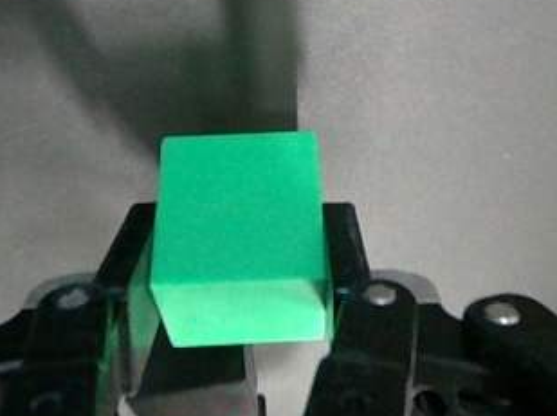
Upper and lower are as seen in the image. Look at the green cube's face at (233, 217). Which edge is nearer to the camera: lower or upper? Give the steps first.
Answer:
Normal (right, down, forward): [-0.06, -0.48, -0.87]
Result: the lower edge
